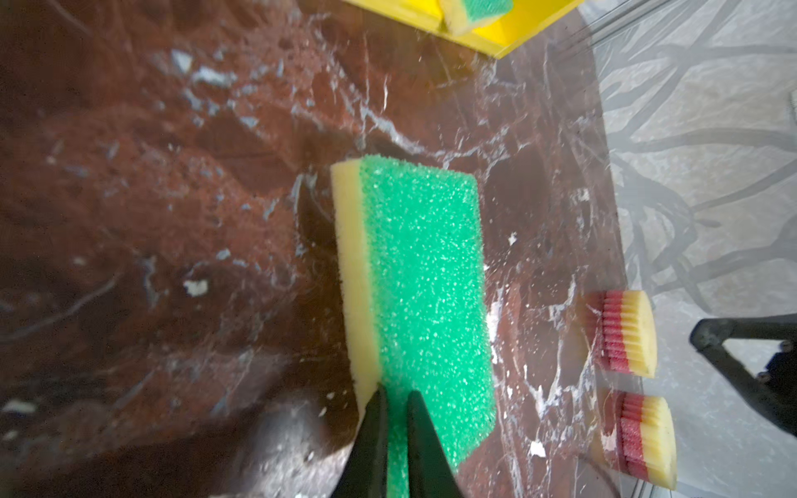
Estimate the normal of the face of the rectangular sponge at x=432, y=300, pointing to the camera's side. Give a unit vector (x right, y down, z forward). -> (0.68, -0.07, -0.73)
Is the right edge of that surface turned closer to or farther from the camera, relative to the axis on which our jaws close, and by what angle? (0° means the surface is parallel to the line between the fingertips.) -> Farther by 42°.
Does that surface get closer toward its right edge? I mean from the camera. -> Nope.
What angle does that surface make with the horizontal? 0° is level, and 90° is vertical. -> 4°.
